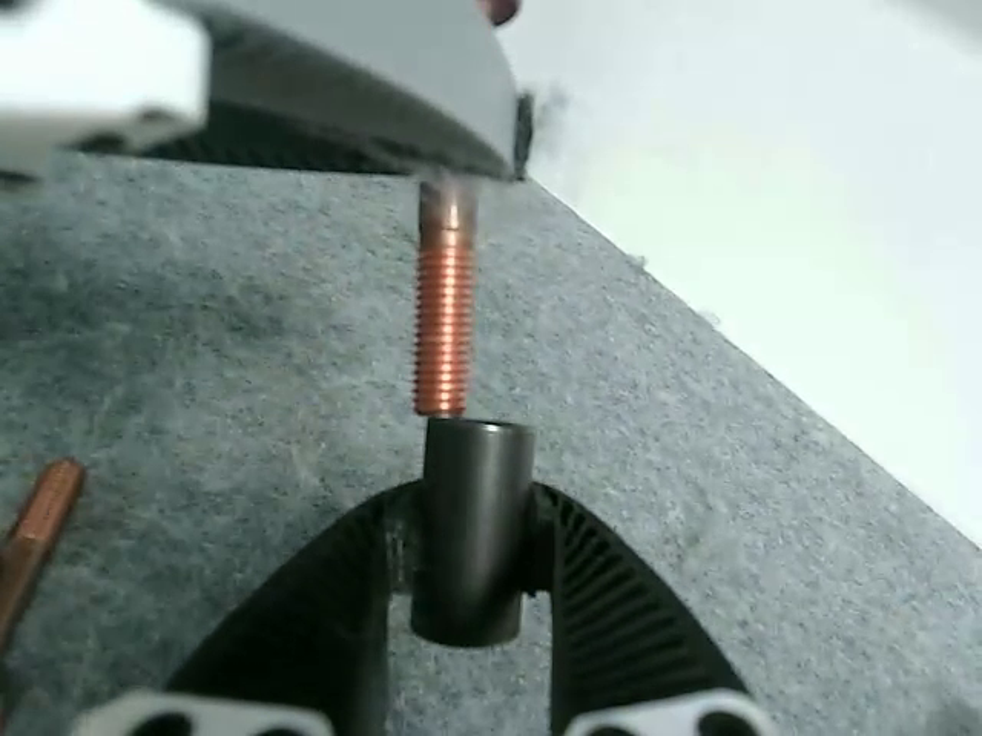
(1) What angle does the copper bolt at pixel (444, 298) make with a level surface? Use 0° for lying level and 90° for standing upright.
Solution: 51 degrees.
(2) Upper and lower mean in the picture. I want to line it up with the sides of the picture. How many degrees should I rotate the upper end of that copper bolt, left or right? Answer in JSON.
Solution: {"turn": "left", "degrees": 3}
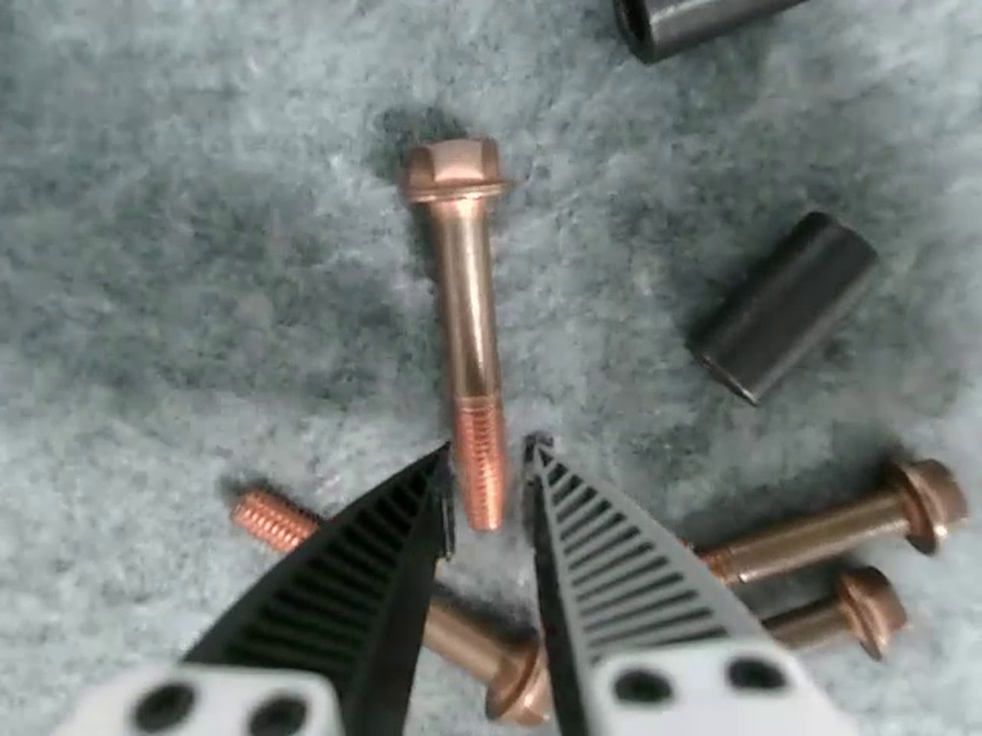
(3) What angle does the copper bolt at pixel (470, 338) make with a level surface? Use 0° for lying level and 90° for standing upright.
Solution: 4 degrees.
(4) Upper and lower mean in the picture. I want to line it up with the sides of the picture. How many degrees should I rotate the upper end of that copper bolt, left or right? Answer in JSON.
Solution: {"turn": "right", "degrees": 5}
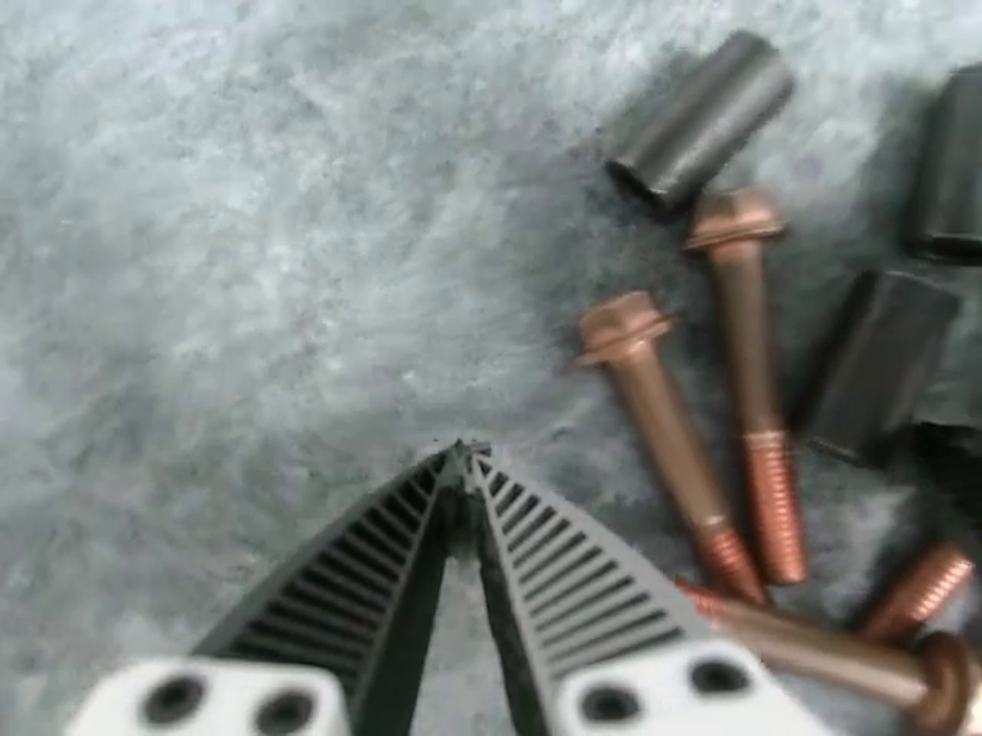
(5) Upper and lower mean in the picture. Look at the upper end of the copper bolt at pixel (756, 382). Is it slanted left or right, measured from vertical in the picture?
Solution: Left.
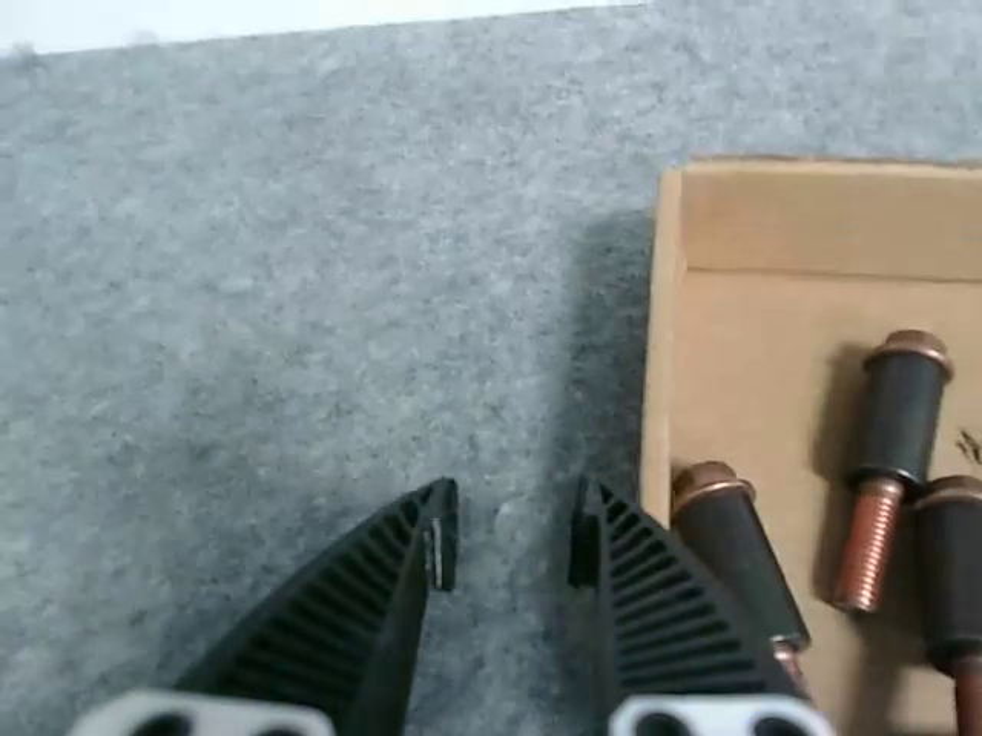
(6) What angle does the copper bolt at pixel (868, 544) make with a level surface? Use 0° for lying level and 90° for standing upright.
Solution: 6 degrees.
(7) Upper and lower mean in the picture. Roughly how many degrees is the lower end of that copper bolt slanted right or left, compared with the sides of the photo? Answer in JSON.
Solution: {"direction": "left", "degrees": 14}
